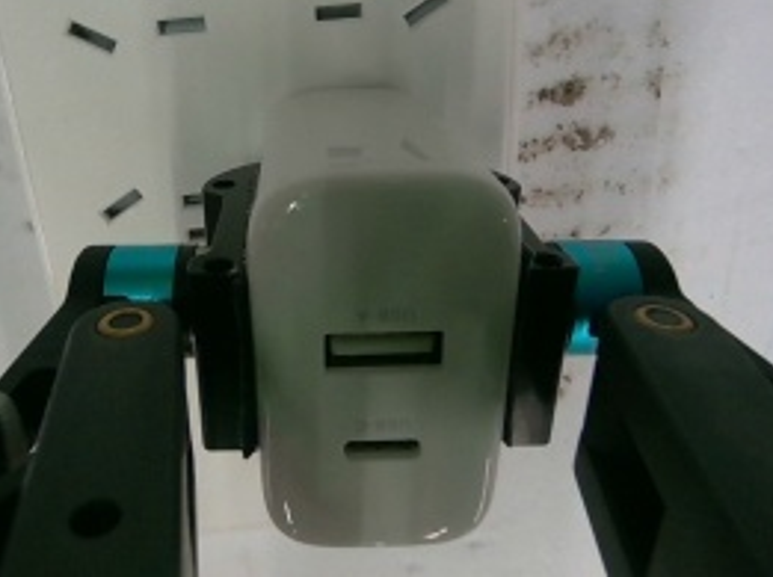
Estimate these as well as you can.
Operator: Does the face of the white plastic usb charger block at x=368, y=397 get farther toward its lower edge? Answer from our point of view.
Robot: Yes.
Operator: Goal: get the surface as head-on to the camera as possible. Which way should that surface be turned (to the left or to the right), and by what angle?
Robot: Turn it 9° left.
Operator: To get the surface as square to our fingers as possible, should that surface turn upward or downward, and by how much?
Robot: Turn it 3° up.
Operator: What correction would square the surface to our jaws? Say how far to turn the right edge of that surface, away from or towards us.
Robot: Turn it 1° towards us.
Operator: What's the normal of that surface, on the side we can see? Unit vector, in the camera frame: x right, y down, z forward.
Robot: [0.16, 0.45, -0.88]
